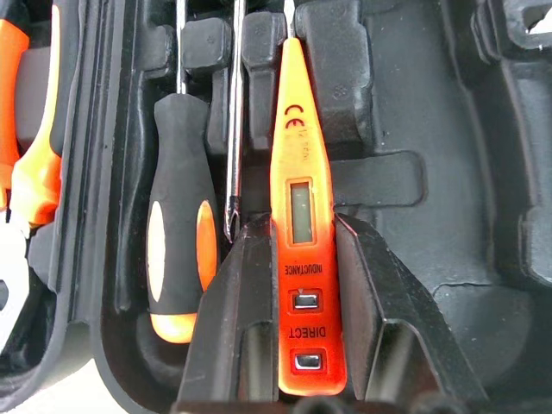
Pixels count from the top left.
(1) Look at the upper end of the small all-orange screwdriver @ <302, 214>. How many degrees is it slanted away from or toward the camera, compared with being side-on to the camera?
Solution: 17° away.
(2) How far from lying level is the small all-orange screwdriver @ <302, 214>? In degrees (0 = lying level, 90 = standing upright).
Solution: 7°.
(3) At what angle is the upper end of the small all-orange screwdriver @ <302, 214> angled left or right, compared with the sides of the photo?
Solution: 3° left.
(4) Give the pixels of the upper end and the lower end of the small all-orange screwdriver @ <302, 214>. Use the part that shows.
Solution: <293, 36> and <311, 395>
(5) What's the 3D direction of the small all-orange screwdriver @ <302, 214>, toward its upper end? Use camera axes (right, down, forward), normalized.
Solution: x=-0.03, y=-0.97, z=0.25
